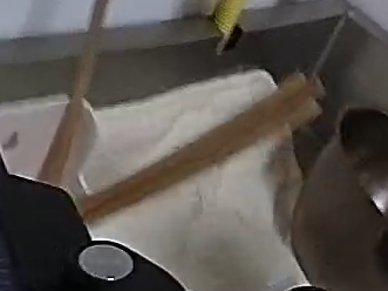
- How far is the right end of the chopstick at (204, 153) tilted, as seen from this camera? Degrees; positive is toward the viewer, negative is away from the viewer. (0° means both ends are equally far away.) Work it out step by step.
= Ends: right (321, 86); left (82, 213)
Axis, left to right (right, down, forward): [0.87, -0.43, -0.24]
Result: 14
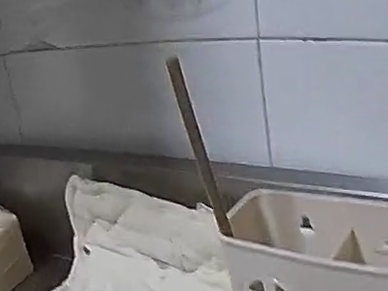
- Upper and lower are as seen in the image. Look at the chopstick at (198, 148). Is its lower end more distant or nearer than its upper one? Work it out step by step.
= Ends: lower (228, 239); upper (171, 56)
Axis, upper to lower (right, down, forward): [0.29, 0.90, 0.32]
Result: More distant.
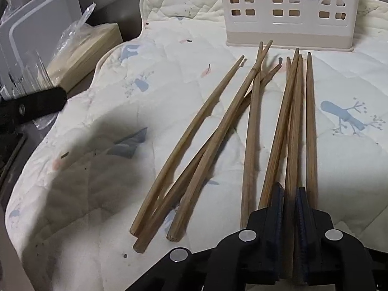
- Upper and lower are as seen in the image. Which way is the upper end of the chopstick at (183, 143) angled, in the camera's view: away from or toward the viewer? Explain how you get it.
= Ends: upper (244, 56); lower (133, 235)
Axis, lower to upper (right, down, forward): [0.45, -0.74, 0.51]
Result: Away from the viewer.
